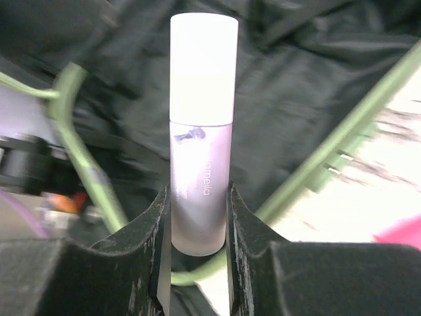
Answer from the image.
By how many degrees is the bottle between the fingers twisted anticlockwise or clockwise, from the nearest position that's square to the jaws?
3° clockwise
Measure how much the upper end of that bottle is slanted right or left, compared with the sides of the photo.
1° right
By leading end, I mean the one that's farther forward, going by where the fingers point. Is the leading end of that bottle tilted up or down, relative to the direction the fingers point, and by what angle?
58° up
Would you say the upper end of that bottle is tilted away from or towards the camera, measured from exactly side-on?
towards
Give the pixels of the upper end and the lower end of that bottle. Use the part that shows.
(204, 13) and (198, 255)
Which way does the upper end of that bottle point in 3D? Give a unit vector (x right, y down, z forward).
(0.04, -0.95, -0.31)
